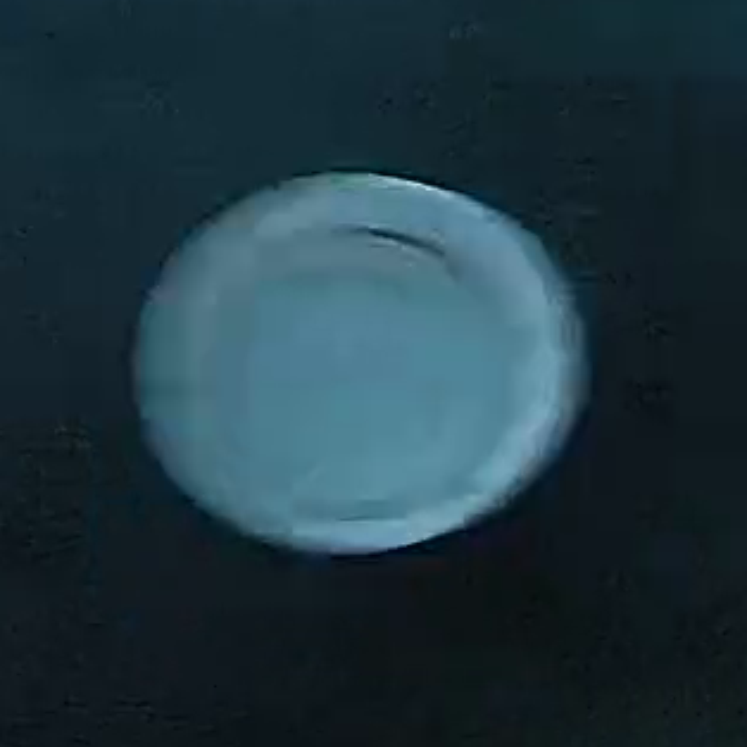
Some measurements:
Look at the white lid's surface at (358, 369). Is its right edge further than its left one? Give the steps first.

Normal (right, down, forward): x=0.19, y=-0.05, z=-0.98
Result: Yes.

